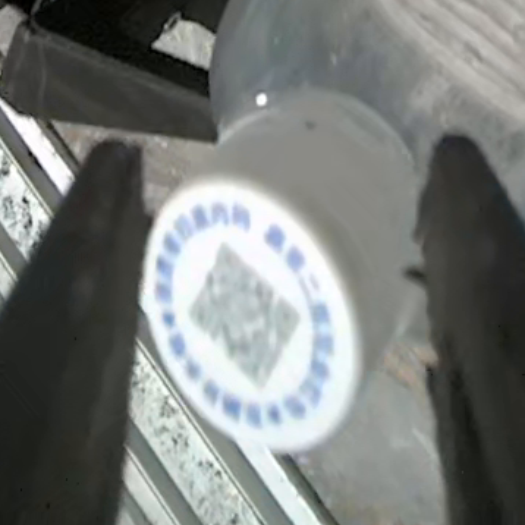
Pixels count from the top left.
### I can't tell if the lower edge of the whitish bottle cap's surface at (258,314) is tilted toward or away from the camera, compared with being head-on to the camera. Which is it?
Away.

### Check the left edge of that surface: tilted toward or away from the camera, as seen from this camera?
Away.

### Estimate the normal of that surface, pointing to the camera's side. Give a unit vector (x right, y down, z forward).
(-0.37, 0.52, -0.77)

